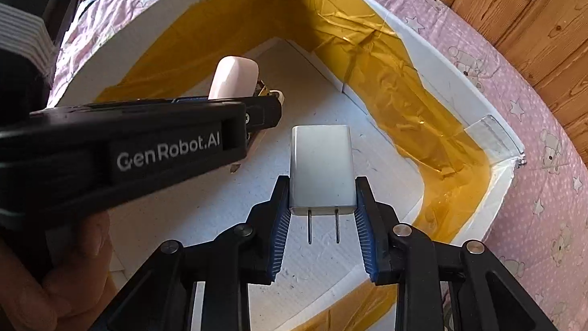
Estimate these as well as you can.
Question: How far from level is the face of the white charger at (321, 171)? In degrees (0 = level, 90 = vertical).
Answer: 10 degrees

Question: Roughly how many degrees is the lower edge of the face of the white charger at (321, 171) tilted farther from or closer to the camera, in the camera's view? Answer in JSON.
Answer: {"direction": "closer", "degrees": 17}

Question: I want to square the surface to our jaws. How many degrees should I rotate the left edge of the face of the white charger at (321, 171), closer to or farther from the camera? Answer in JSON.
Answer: {"turn": "closer", "degrees": 3}

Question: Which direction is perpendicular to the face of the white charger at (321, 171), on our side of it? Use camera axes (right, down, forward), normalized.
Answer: x=-0.14, y=-0.32, z=-0.94

